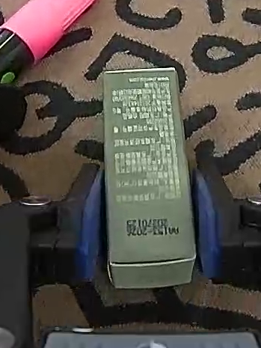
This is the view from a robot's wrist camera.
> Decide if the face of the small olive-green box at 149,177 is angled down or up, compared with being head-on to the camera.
up
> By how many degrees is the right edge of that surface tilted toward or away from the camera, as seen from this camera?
toward by 6°
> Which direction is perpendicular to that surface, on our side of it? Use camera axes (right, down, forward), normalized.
[-0.12, -0.50, -0.86]
